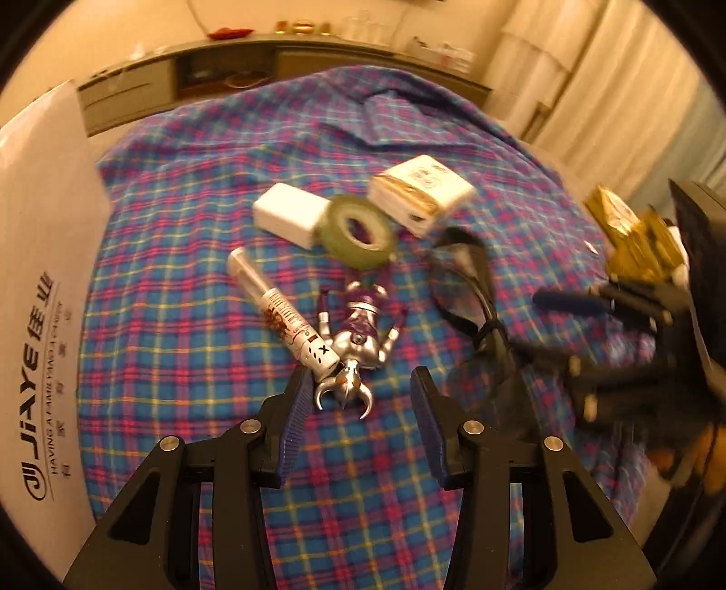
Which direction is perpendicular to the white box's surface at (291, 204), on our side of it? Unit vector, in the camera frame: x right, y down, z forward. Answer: x=0.16, y=-0.48, z=-0.86
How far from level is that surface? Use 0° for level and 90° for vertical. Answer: 5°.
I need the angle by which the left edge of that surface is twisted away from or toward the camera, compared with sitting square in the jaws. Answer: 7° toward the camera.
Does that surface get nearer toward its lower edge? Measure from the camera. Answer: Yes.
